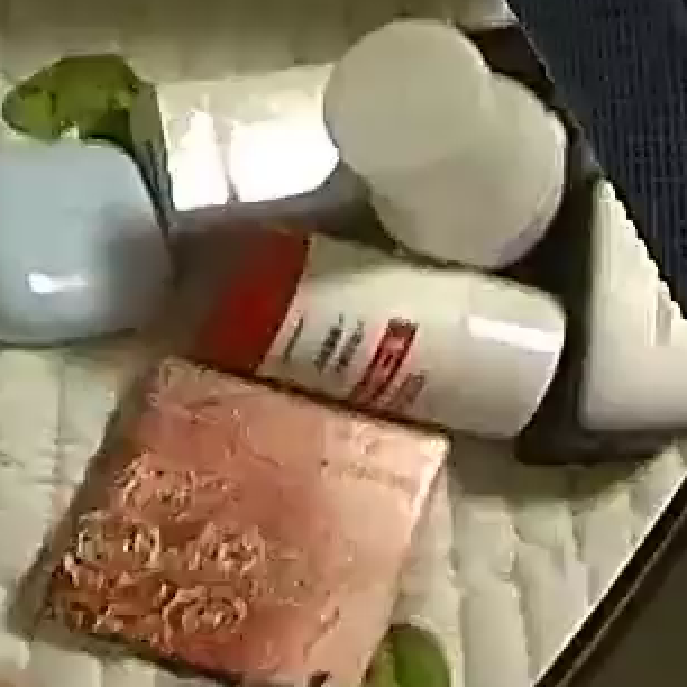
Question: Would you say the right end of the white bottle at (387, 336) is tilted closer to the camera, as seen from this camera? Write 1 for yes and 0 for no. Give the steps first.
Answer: Ends: right (554, 381); left (222, 283)
Axis, left to right (right, down, forward): [0.92, 0.35, 0.18]
Result: 0

